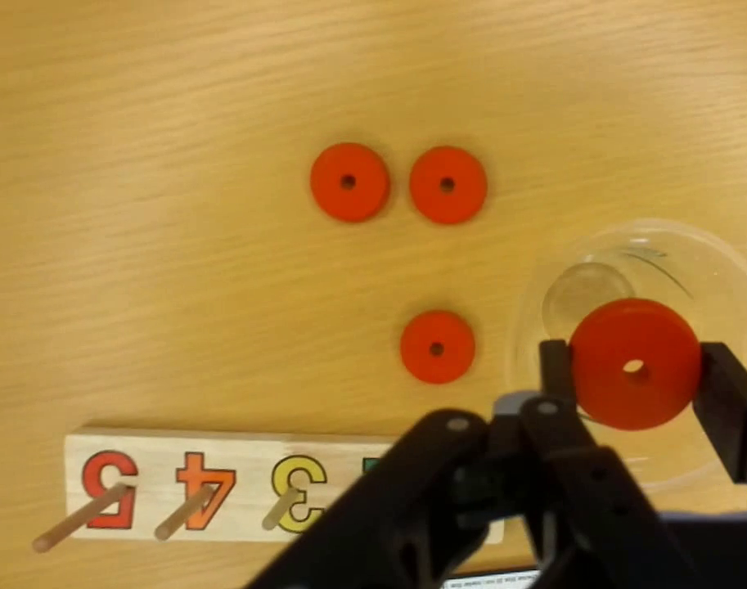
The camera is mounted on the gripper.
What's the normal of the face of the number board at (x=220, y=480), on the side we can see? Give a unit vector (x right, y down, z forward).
[-0.18, 0.13, -0.97]

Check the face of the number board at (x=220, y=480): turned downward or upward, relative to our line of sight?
down

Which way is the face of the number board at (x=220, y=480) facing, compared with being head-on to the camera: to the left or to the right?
left

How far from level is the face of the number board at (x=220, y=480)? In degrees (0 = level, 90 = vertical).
1 deg

